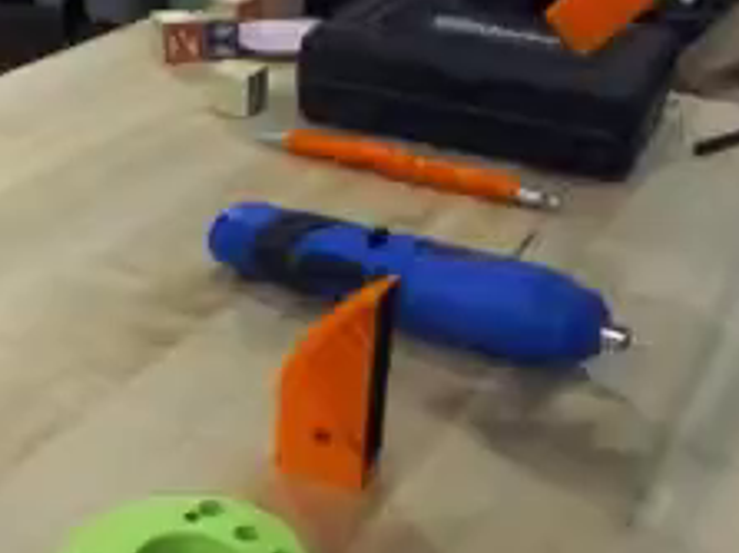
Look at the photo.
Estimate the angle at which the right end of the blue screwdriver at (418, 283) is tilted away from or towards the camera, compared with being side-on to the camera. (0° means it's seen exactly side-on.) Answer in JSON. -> {"direction": "towards", "degrees": 24}
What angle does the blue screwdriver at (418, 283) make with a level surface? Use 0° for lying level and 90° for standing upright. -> 1°.
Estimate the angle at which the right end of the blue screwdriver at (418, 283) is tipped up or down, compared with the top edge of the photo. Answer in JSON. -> {"direction": "down", "degrees": 17}
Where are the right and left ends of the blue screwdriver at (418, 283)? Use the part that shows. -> (626, 348) and (214, 219)
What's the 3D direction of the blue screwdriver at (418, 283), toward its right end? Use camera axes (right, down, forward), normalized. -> (0.86, 0.27, -0.43)
